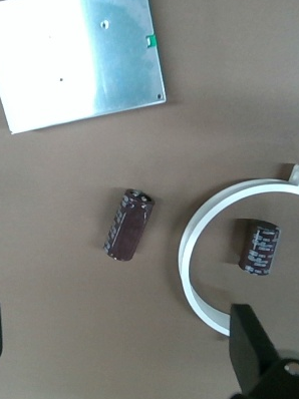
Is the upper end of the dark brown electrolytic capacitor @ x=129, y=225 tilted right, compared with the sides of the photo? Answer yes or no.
yes
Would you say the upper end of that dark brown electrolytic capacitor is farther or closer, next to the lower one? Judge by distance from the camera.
closer
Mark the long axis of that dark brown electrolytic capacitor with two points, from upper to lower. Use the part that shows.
x=142, y=191 and x=115, y=259
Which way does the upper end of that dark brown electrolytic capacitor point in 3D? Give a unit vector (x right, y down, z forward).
x=0.37, y=-0.90, z=-0.22
